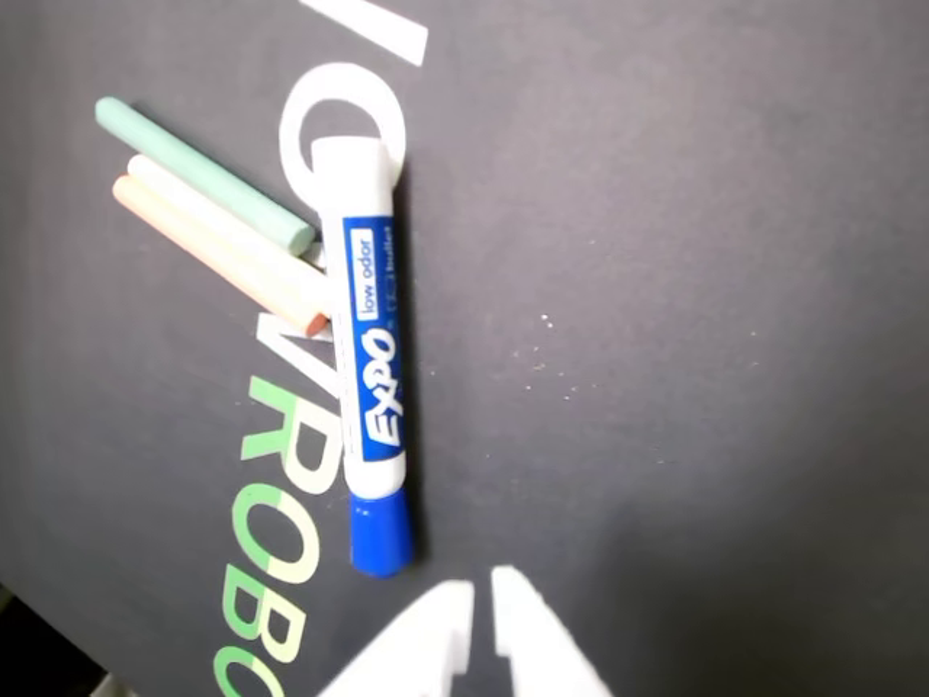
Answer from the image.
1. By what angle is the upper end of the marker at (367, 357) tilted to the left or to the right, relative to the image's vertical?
4° left.
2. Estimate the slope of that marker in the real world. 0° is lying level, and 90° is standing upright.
0°.
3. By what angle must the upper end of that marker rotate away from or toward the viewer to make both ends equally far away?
Turn it 18° away from the viewer.
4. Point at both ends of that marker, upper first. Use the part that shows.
(351, 137) and (381, 576)
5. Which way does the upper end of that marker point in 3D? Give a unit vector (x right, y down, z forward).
[-0.02, -0.97, -0.25]
